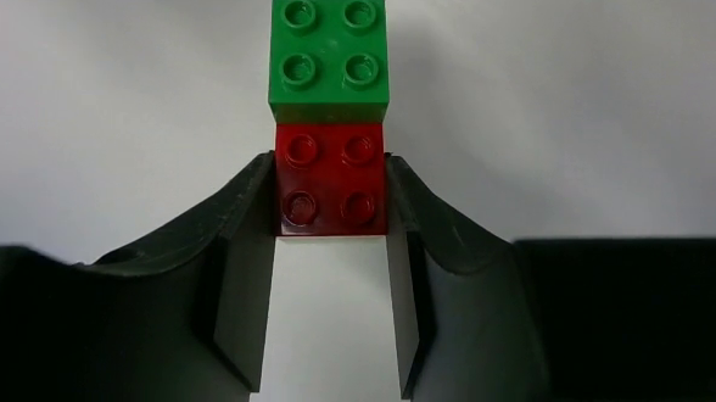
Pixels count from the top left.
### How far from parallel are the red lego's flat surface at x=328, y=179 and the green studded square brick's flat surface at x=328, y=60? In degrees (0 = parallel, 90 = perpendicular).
6°.

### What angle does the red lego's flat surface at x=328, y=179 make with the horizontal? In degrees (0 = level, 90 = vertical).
21°.

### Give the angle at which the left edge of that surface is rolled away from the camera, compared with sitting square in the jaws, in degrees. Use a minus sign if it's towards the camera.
-1

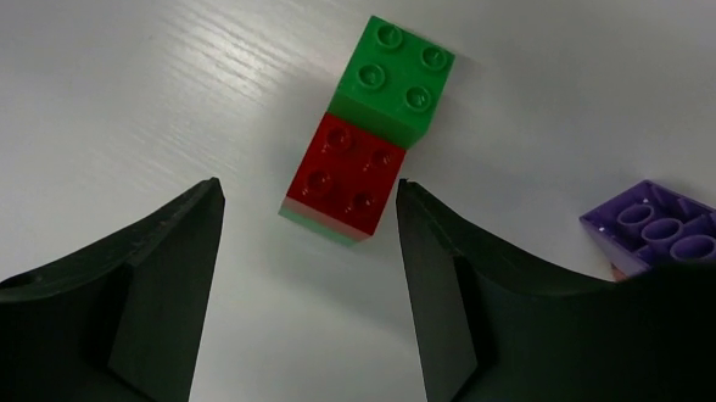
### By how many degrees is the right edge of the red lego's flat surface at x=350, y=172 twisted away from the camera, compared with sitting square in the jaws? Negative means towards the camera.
1

